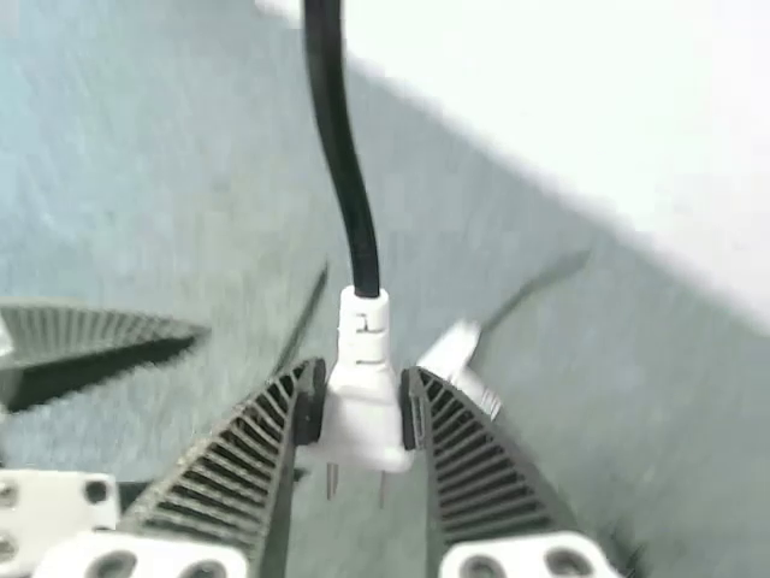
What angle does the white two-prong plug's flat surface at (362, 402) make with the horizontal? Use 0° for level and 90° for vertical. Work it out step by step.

Normal (right, down, forward): (-0.04, 0.24, -0.97)
Up: (0.05, -0.42, -0.91)
Result: 39°

